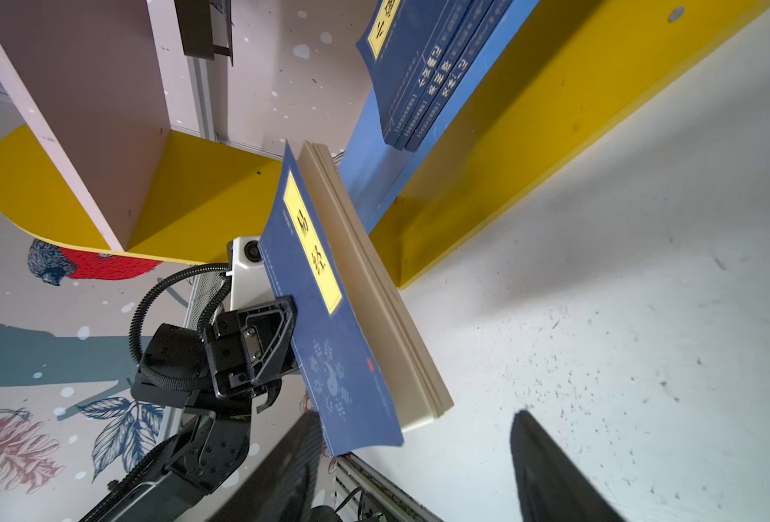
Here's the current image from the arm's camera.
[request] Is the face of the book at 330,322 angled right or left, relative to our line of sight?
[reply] left
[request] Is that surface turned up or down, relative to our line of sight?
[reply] down
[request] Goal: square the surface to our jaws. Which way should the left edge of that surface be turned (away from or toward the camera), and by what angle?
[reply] turn it 46 deg toward the camera
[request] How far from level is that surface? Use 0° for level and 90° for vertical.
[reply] 22 deg
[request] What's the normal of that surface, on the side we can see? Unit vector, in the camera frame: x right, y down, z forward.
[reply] [-0.79, 0.13, -0.60]
